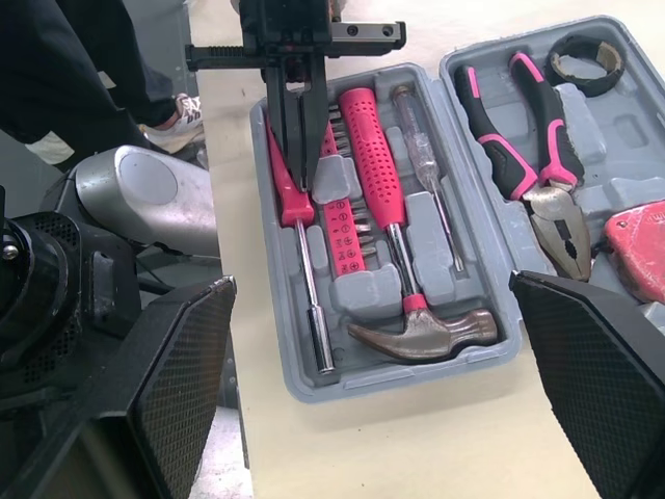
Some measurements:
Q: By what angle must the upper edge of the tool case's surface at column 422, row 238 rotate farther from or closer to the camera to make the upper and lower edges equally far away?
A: turn it closer to the camera by 26 deg
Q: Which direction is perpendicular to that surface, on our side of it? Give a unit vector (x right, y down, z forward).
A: (-0.12, -0.41, -0.90)
